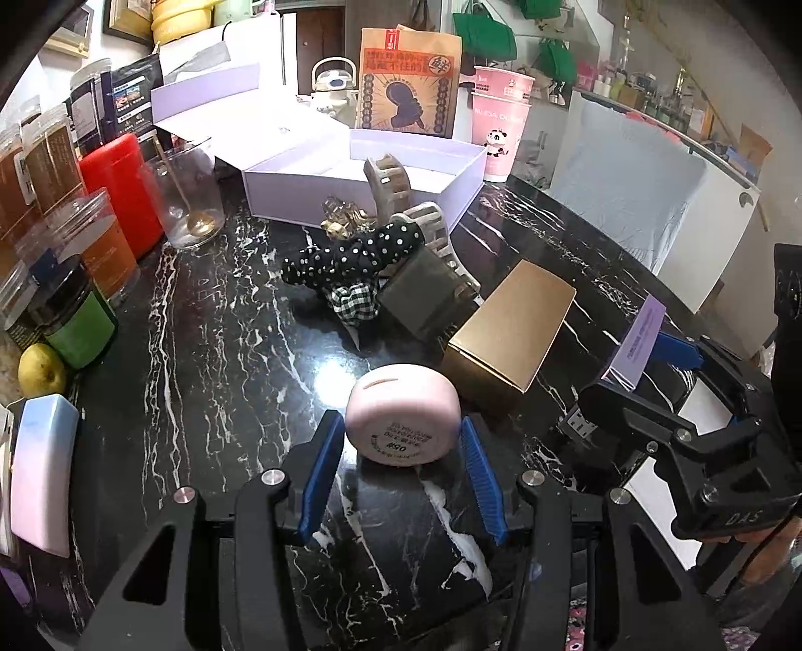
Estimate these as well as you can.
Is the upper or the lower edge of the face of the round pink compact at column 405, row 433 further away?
The lower edge.
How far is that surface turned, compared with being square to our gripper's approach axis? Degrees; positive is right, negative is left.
-1
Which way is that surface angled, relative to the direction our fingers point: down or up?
Down.
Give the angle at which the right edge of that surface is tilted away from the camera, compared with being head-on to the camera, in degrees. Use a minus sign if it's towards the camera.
0
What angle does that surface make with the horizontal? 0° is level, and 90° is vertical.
77 deg.
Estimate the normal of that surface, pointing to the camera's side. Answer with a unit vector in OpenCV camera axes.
x=-0.01, y=0.56, z=-0.83
